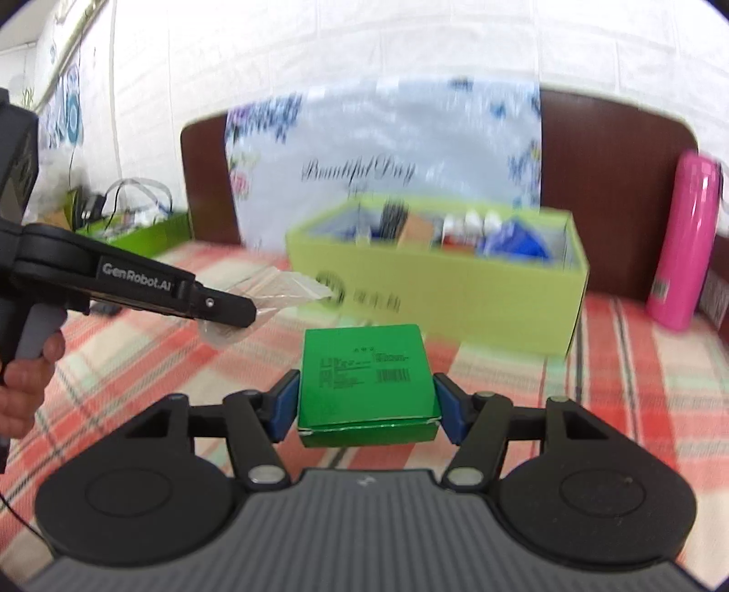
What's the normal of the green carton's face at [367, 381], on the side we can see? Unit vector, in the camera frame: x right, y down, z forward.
[-0.03, -0.77, -0.64]
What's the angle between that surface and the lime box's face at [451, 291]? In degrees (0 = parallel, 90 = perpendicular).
84°
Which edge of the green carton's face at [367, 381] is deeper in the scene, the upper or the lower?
Upper
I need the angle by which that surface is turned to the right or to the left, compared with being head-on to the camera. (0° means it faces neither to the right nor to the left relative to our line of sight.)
2° left
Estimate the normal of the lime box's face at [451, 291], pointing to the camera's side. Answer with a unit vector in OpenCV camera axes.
[-0.45, 0.50, -0.74]
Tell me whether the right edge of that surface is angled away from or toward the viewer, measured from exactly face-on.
Toward
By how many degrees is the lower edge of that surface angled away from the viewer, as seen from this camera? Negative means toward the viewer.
30
